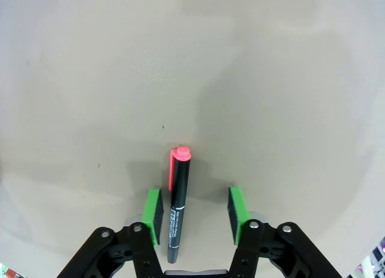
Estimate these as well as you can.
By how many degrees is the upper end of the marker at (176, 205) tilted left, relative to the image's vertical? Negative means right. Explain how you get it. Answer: Ends: upper (181, 146); lower (172, 263)
Result: -4
